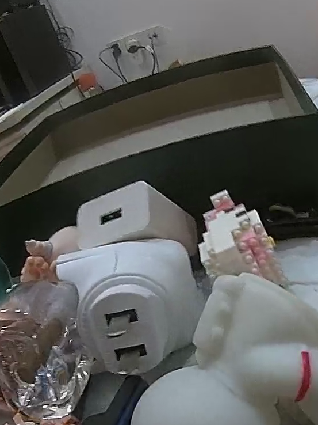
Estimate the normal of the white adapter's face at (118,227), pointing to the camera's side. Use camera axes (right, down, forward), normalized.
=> [-0.45, -0.52, -0.73]
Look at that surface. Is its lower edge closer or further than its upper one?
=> closer
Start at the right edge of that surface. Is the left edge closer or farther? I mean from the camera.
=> farther
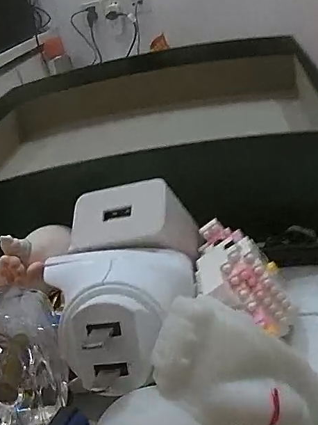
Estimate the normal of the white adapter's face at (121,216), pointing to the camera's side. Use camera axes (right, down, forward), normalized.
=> [-0.31, -0.59, -0.74]
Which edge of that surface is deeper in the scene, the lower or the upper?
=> upper
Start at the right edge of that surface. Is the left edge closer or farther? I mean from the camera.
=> farther
